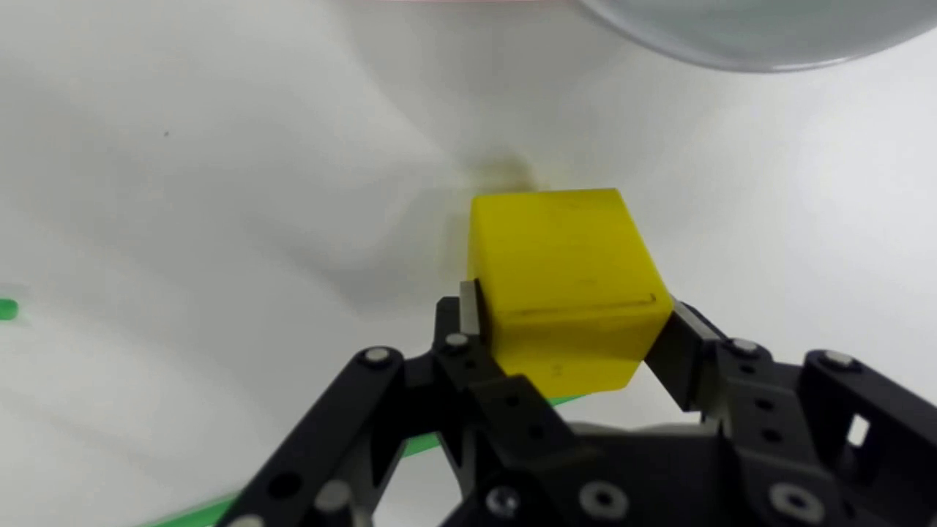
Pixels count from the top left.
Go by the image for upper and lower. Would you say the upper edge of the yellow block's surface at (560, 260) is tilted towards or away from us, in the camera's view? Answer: Away from us
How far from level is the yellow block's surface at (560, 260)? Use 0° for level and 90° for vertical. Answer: 67°
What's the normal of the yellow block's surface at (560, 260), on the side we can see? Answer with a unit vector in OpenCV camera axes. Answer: x=0.02, y=-0.67, z=-0.74
